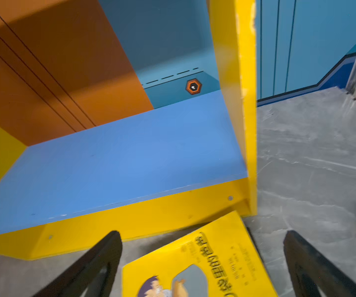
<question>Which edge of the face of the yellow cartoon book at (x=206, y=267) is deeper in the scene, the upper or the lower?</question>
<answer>Upper.</answer>
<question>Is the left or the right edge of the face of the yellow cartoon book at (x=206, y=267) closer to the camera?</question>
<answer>Right.</answer>
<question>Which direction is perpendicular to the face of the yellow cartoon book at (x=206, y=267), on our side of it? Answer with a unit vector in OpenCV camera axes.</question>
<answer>x=-0.37, y=-0.65, z=-0.66</answer>
